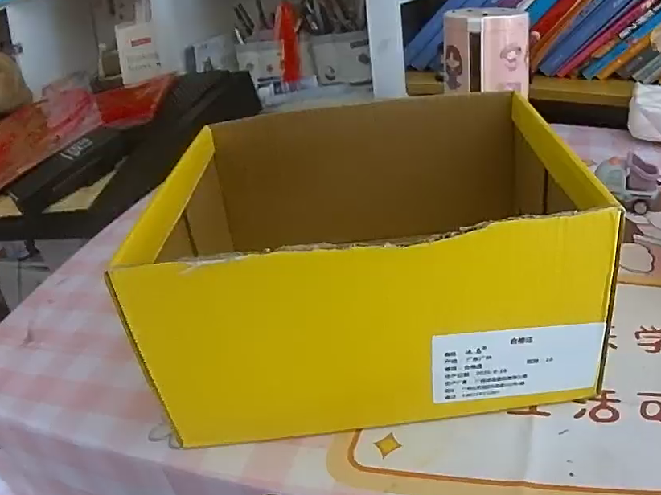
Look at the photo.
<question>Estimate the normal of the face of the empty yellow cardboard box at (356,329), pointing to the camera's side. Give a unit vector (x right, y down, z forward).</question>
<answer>x=-0.03, y=0.48, z=-0.88</answer>
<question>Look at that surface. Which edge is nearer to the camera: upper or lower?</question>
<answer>the upper edge</answer>
